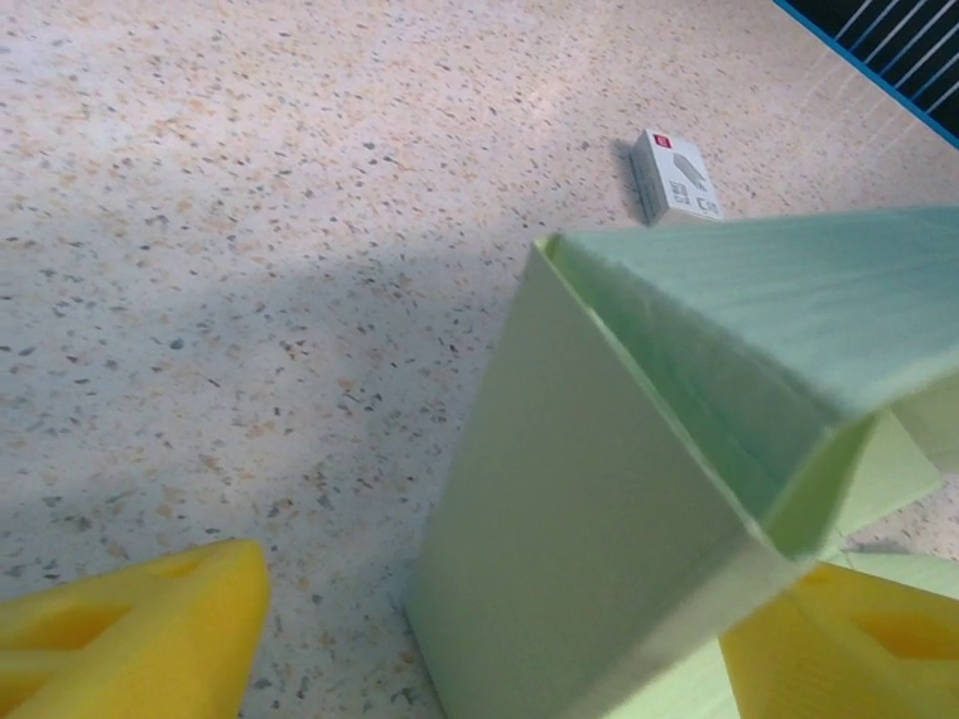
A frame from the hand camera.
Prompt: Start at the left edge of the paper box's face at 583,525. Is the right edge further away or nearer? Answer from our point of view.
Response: nearer

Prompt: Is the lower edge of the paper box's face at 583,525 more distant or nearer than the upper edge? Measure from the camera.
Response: more distant

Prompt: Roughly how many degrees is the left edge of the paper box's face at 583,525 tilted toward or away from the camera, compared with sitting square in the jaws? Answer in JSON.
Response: {"direction": "away", "degrees": 58}

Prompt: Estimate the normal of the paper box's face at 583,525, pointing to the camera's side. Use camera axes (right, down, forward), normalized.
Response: x=-0.86, y=0.18, z=-0.48

